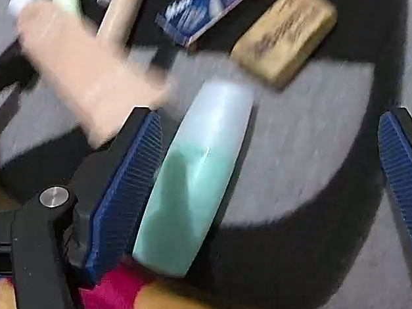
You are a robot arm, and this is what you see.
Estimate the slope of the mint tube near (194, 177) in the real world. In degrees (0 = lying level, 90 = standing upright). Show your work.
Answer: Ends: upper (229, 80); lower (159, 273)
Axis, lower to upper (right, down, forward): (0.33, -0.92, 0.19)
Up: (-0.33, -0.36, -0.87)
Result: 3°
